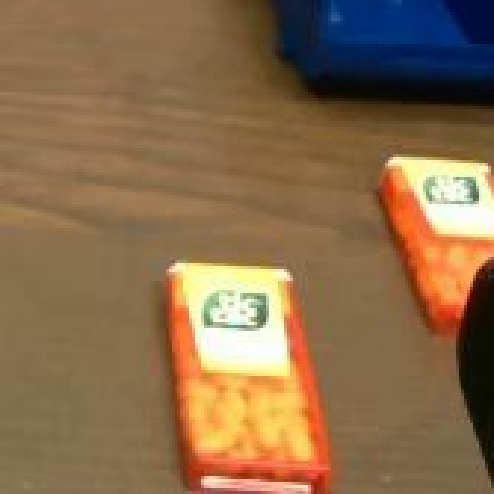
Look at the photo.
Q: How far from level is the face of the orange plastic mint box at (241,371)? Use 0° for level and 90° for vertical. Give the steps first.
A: Normal (right, down, forward): (0.19, -0.65, -0.74)
Up: (0.21, -0.66, -0.72)
Result: 2°
